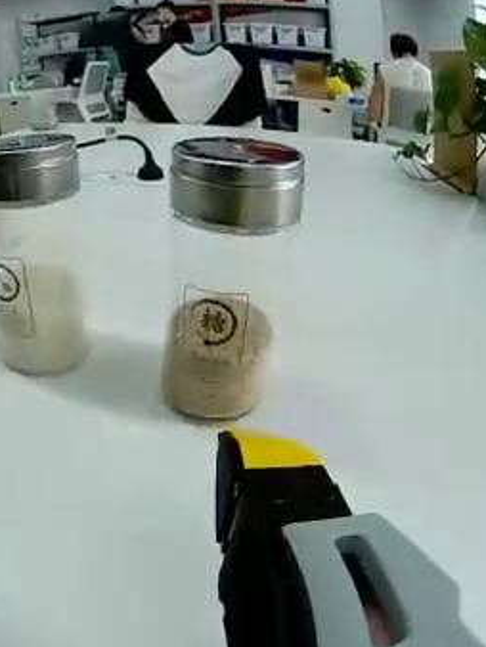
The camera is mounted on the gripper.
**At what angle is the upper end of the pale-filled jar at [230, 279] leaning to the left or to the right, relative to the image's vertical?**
Right by 6°

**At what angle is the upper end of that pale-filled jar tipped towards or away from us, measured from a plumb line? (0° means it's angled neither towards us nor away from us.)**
0°

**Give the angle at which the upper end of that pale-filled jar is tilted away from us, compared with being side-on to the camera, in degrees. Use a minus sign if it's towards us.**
-32

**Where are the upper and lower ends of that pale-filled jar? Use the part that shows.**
[237, 136] and [207, 419]

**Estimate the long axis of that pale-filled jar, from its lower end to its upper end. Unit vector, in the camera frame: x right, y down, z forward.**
x=0.13, y=-0.82, z=-0.56

